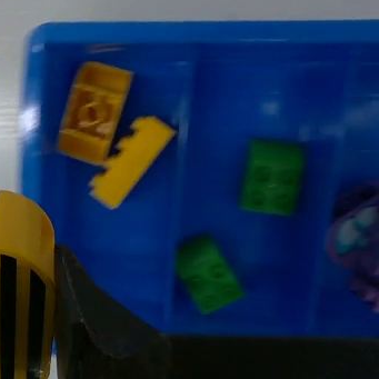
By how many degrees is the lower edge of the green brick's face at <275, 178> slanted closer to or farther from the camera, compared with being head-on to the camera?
7 deg farther from the camera

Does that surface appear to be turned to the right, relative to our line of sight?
yes

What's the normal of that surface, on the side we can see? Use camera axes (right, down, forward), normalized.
[0.08, 0.15, -0.99]

